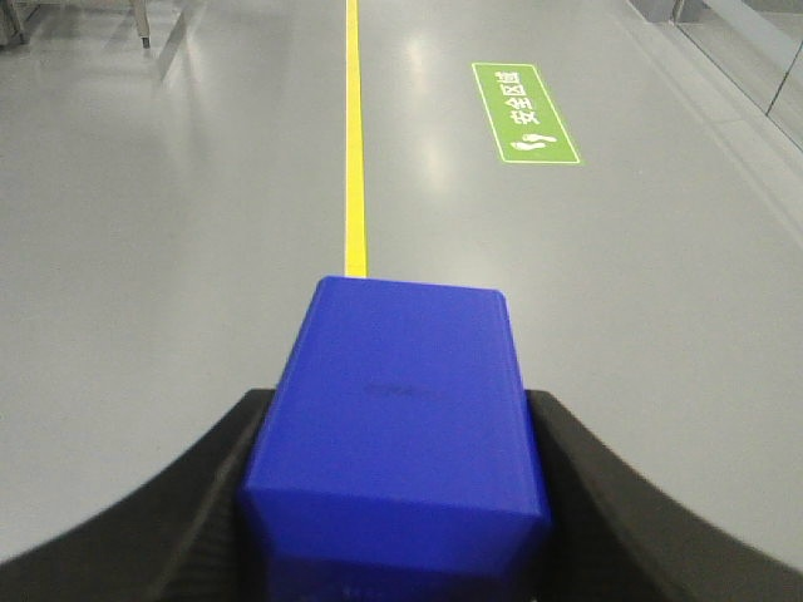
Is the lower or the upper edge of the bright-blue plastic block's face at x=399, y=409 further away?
upper
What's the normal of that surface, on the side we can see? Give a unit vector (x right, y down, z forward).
(0.07, -0.88, -0.46)
